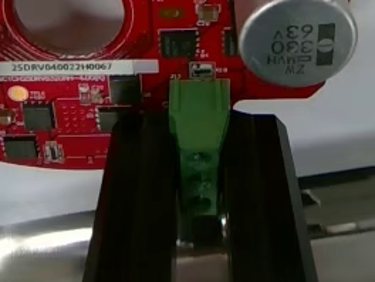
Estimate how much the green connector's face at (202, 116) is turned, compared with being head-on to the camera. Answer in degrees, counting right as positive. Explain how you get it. Normal (right, down, forward): (-0.07, -0.39, -0.92)
Result: -3
